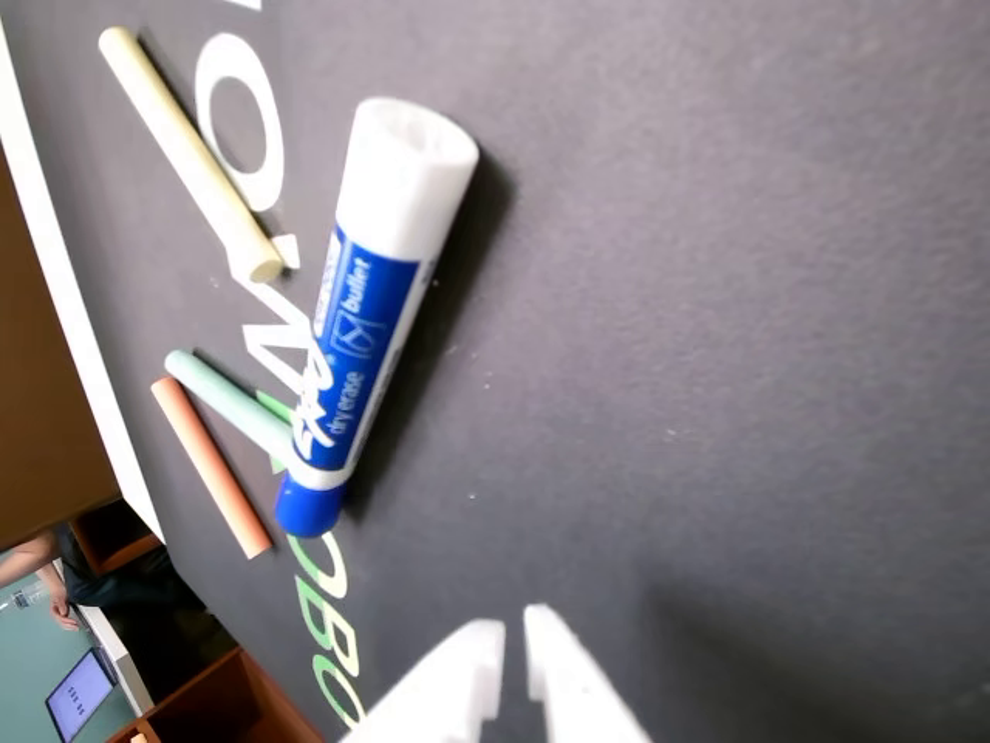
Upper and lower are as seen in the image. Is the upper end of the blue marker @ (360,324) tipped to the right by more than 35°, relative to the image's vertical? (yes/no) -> No
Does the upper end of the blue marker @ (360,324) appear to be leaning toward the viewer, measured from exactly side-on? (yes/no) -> Yes
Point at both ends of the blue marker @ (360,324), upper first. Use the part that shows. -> (418,105) and (301,536)
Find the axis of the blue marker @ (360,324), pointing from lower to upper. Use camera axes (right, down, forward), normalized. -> x=0.36, y=-0.67, z=-0.65
